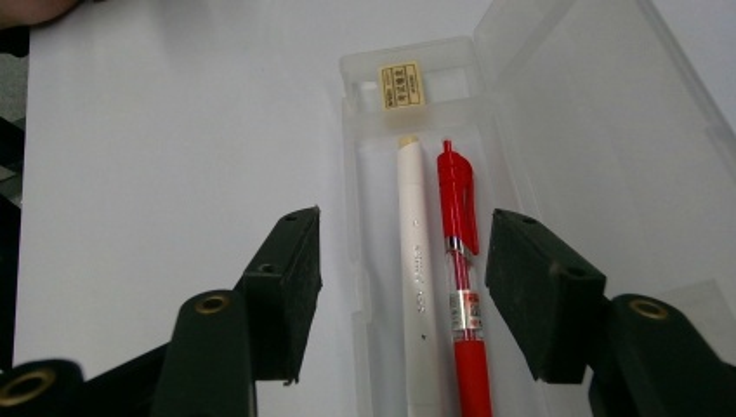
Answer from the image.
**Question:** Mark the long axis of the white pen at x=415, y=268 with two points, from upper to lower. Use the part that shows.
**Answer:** x=408, y=136 and x=424, y=416

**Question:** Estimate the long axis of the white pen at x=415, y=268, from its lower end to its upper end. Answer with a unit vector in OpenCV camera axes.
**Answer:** [0.00, -0.90, 0.43]

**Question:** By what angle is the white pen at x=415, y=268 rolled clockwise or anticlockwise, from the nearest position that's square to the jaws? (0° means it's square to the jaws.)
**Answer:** 0 deg

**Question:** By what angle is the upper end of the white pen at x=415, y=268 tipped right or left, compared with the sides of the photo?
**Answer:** left by 3 deg

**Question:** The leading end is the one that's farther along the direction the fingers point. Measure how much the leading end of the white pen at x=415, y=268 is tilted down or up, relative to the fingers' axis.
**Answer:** up by 47 deg

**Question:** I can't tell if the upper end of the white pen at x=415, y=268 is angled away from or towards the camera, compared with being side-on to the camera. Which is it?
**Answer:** away

